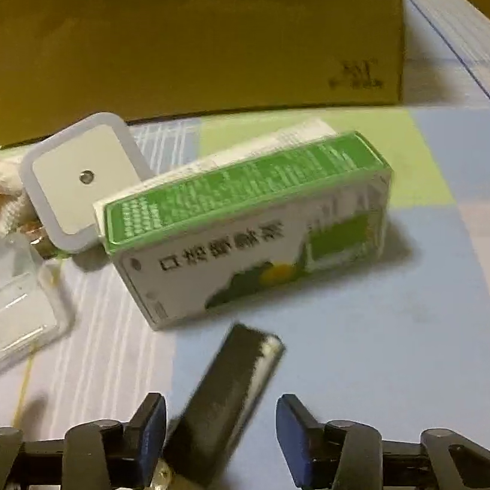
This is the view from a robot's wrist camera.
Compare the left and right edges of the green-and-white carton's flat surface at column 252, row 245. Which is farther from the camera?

right

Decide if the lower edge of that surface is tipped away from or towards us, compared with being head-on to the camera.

away

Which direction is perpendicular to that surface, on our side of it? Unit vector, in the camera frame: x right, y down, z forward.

(0.27, 0.68, -0.69)

